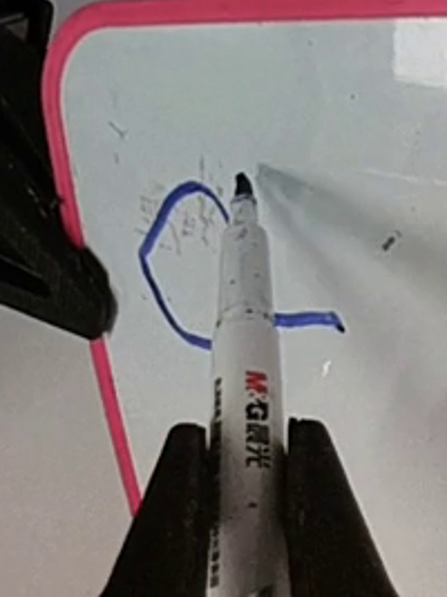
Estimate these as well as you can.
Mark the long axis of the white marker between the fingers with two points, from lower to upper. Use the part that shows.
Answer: 246,596 and 246,175
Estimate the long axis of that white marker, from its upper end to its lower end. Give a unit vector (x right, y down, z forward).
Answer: (-0.02, 0.70, -0.71)
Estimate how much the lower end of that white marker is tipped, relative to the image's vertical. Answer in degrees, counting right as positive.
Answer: 0
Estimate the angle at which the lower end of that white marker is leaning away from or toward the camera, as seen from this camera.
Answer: 43° toward the camera.
